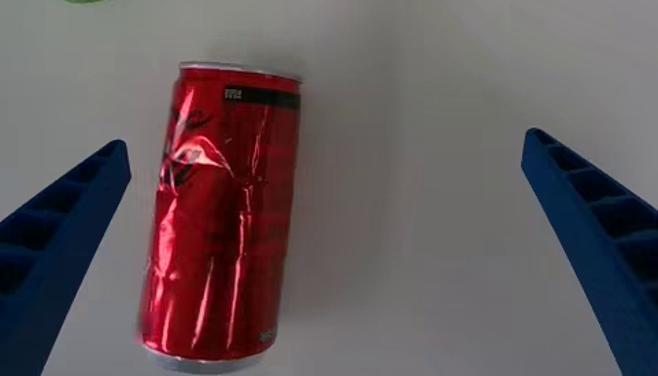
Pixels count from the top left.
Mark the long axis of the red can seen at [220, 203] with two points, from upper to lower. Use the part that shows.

[238, 65] and [199, 370]

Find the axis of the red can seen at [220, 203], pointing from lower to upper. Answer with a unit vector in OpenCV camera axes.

(0.09, -0.99, -0.08)

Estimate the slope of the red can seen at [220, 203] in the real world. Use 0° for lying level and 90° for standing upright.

0 degrees

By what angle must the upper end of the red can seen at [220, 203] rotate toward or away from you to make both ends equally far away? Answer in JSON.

{"turn": "away", "degrees": 7}

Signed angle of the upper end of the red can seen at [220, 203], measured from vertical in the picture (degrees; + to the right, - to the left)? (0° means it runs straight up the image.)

7

